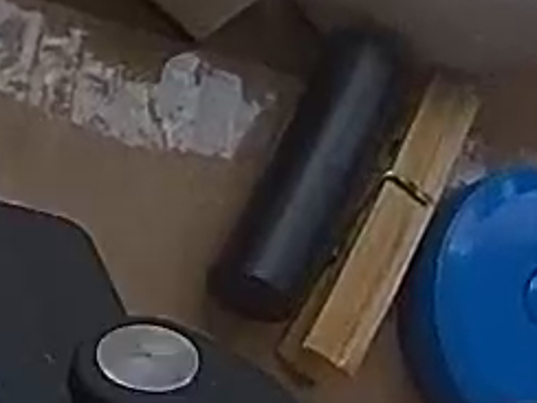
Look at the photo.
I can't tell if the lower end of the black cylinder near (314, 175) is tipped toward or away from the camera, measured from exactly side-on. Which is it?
Toward
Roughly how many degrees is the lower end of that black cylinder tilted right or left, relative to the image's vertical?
Left by 25°
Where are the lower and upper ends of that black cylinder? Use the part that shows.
(244, 315) and (378, 33)
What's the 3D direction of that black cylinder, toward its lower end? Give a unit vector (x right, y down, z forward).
x=-0.40, y=0.81, z=-0.44
